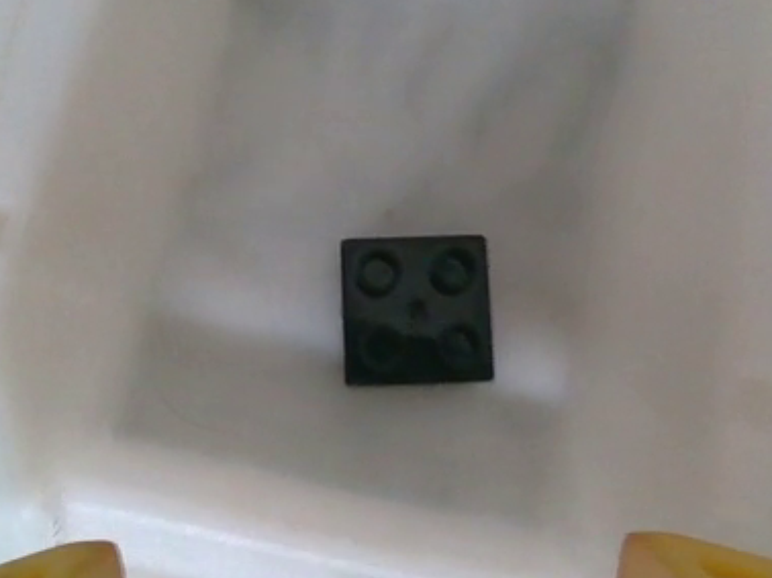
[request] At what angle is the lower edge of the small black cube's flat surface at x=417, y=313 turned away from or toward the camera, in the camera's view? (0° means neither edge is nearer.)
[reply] Toward by 4 degrees.
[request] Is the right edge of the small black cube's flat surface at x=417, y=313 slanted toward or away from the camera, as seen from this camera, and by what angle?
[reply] Away by 8 degrees.
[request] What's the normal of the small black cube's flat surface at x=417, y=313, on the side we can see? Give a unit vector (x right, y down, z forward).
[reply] (0.09, -0.11, -0.99)
